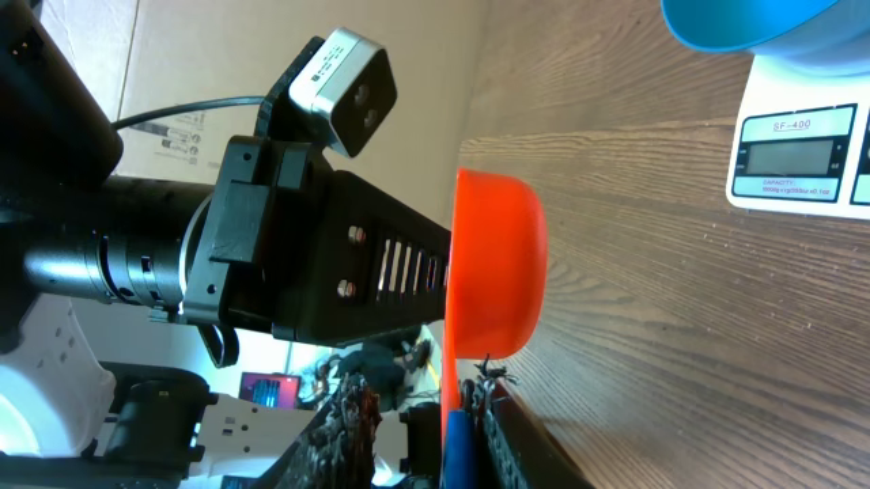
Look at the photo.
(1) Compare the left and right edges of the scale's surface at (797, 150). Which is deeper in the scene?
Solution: The left edge
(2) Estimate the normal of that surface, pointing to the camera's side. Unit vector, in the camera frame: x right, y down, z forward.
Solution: [-0.96, -0.06, -0.28]
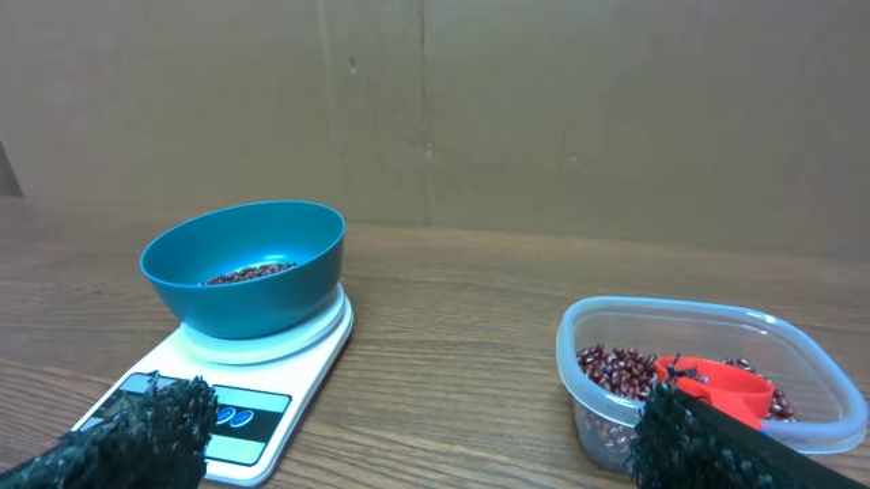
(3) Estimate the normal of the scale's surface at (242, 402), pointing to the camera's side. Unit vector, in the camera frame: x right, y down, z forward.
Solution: [-0.04, -0.85, -0.53]
